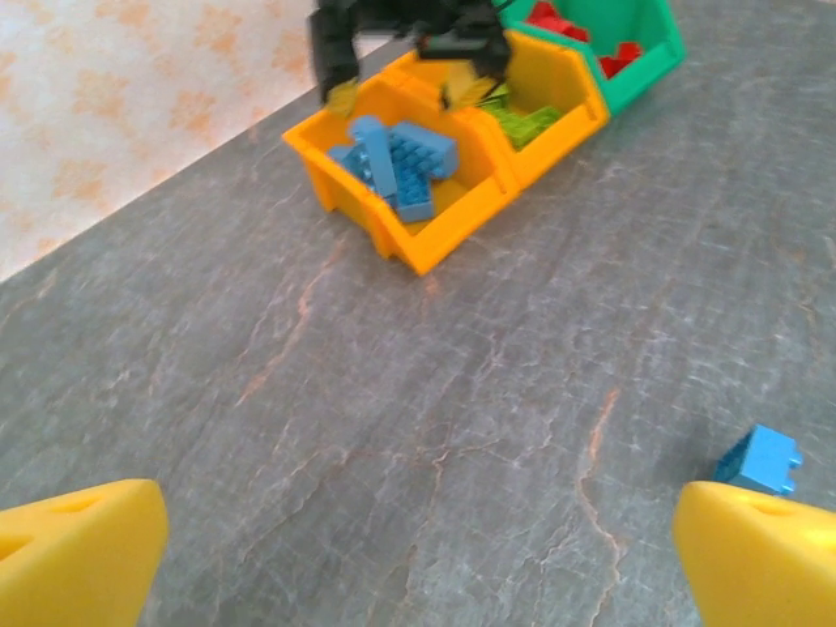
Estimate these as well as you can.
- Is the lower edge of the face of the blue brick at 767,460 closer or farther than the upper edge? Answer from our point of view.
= Closer
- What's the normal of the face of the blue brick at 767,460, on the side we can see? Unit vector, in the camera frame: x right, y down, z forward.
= [-0.19, -0.55, -0.81]
